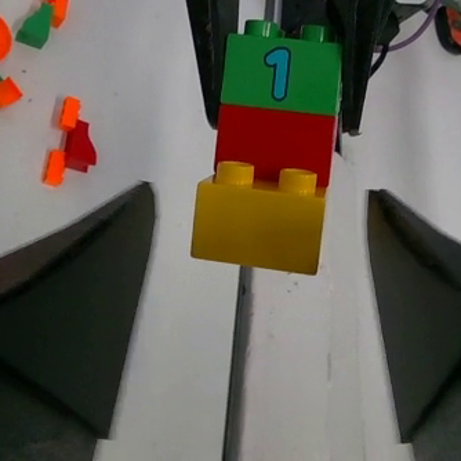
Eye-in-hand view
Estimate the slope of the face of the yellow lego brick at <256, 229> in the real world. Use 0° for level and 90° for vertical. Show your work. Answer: Normal (right, down, forward): x=-0.22, y=0.21, z=-0.95
Up: x=0.58, y=-0.25, z=-0.77
Result: 56 deg.
